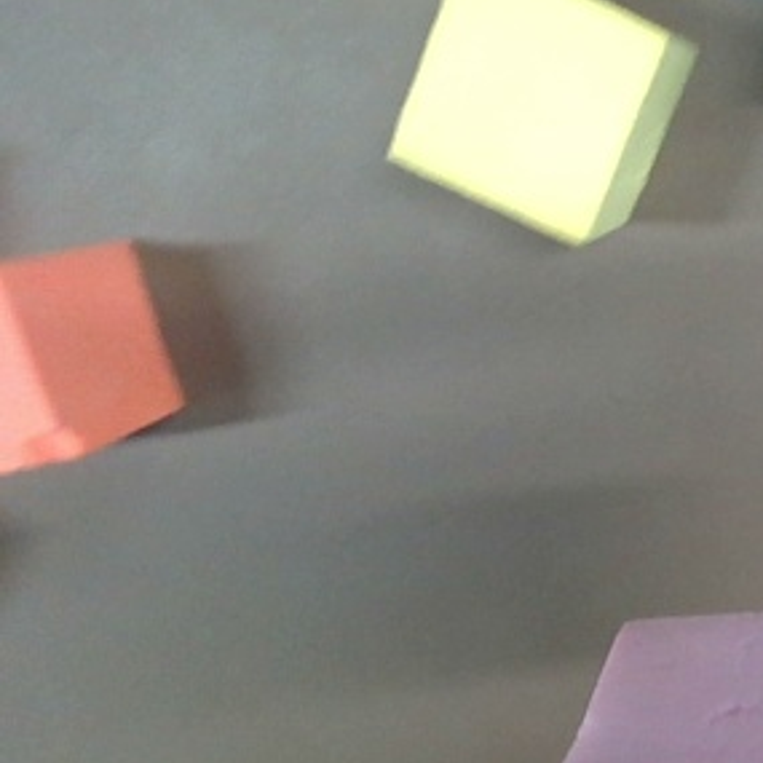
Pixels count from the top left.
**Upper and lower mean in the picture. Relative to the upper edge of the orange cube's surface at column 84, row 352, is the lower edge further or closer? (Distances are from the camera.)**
closer

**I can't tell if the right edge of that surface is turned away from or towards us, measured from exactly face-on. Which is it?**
away

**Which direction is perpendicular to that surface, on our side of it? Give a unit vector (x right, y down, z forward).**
[0.89, -0.15, -0.43]

